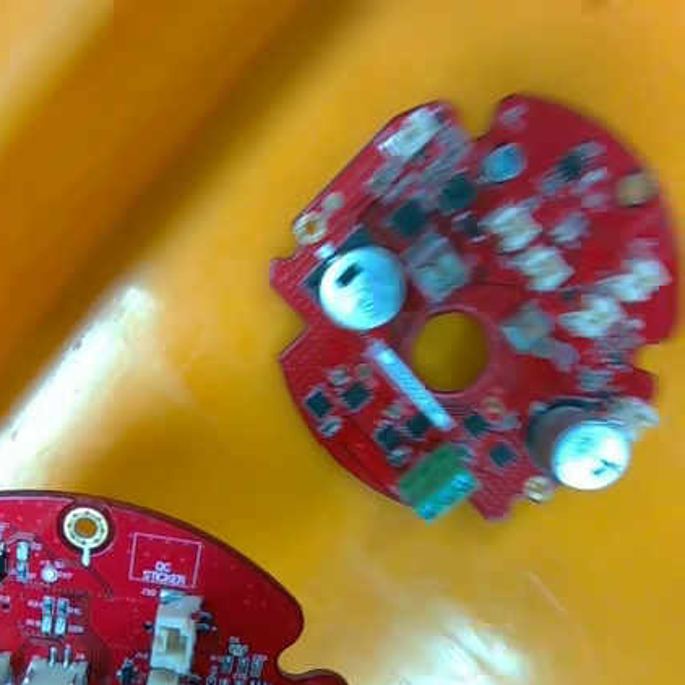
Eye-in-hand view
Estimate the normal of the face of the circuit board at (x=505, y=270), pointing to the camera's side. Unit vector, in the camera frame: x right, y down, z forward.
x=0.04, y=0.17, z=-0.99
